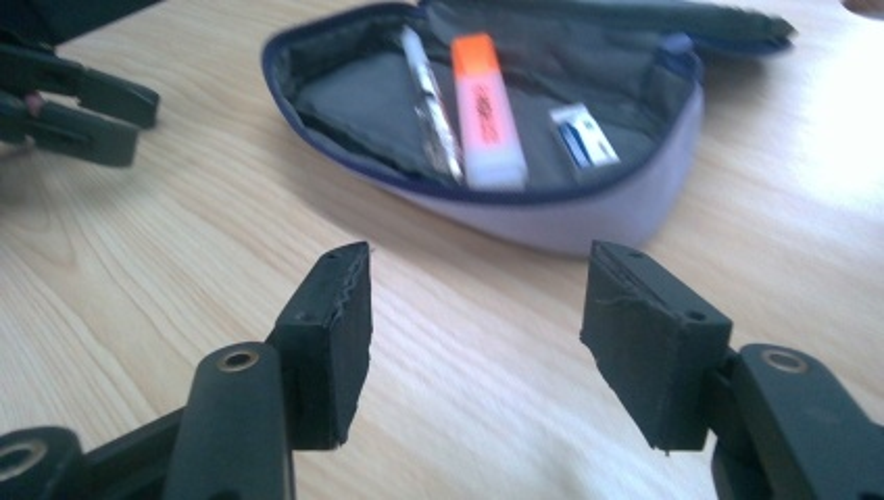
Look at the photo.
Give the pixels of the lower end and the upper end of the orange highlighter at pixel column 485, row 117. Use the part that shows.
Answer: column 500, row 193 and column 469, row 34
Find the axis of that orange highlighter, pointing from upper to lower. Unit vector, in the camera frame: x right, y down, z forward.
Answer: (0.06, 0.78, -0.62)
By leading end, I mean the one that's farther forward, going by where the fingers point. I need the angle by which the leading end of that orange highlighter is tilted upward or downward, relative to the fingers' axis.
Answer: Upward by 34°
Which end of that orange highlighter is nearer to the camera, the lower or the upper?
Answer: The lower end
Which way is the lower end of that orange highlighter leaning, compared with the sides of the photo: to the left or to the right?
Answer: To the right
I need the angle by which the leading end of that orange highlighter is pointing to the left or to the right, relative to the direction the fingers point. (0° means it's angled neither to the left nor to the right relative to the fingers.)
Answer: To the left by 4°
